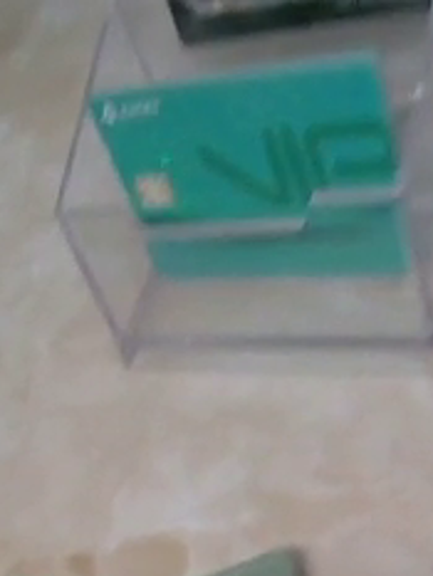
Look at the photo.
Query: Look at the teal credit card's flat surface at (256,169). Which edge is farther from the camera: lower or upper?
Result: Lower
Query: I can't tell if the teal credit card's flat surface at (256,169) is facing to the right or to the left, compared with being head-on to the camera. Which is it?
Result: Left
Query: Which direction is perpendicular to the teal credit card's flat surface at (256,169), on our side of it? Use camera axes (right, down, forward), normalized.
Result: (-0.47, 0.53, -0.71)
